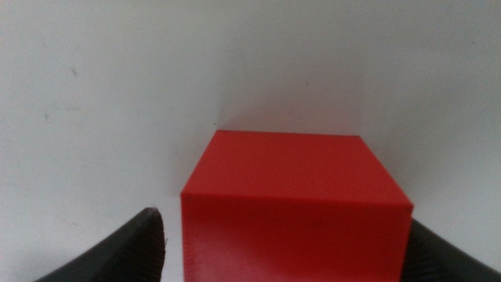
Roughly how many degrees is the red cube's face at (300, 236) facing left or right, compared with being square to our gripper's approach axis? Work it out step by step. Normal (right, down, forward): x=-0.02, y=0.31, z=-0.95
Fingers: x=0.00, y=-0.35, z=0.94
Result: 1 degree left.
